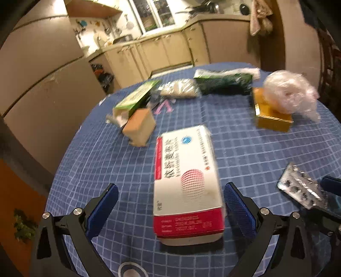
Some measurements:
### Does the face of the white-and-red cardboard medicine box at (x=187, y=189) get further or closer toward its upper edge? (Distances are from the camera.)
further

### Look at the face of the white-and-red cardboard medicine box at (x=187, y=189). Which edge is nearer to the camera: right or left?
the right edge

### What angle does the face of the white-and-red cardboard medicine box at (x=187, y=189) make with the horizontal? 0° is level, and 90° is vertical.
3 deg

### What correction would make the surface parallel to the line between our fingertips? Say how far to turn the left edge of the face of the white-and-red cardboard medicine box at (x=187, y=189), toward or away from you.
turn it 18 deg toward me

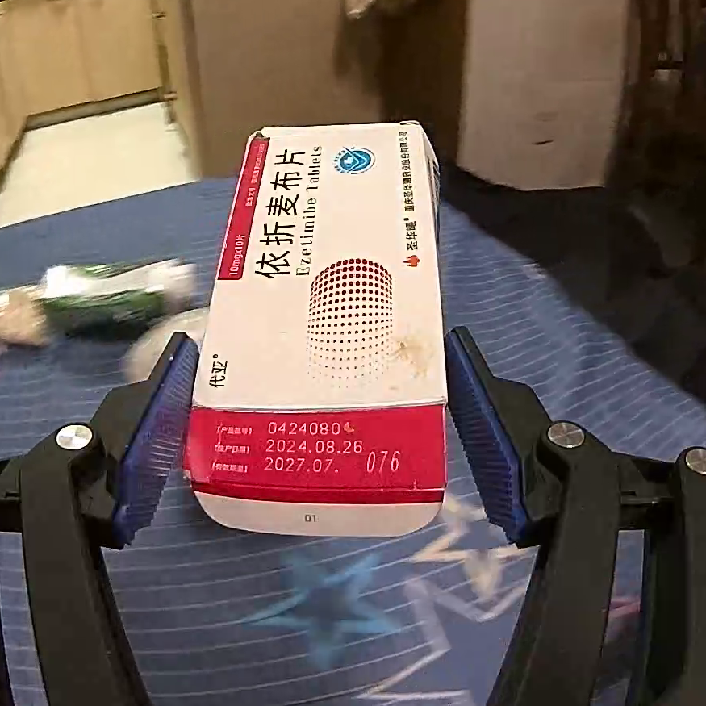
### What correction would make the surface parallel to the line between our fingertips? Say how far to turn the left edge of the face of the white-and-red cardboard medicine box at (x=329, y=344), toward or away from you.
turn it 9 deg toward me

